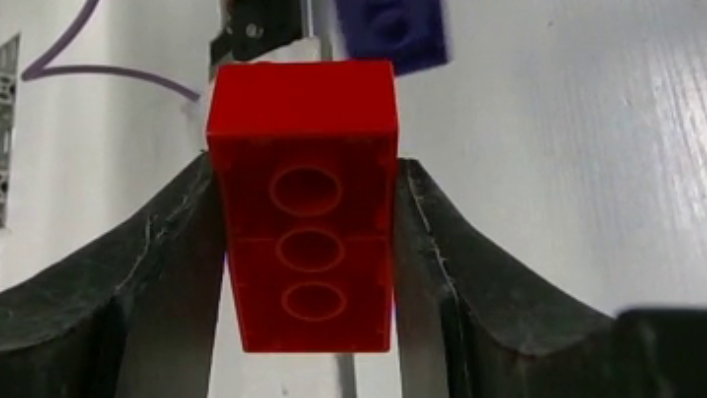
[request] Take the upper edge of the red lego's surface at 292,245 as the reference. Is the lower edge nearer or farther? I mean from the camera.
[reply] Farther.
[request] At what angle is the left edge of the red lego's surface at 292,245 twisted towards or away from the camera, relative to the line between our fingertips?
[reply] Towards the camera by 1 degree.
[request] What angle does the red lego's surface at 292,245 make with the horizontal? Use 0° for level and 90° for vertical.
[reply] 67 degrees.
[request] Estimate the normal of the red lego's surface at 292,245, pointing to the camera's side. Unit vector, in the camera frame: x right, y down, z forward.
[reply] x=0.03, y=0.73, z=-0.69
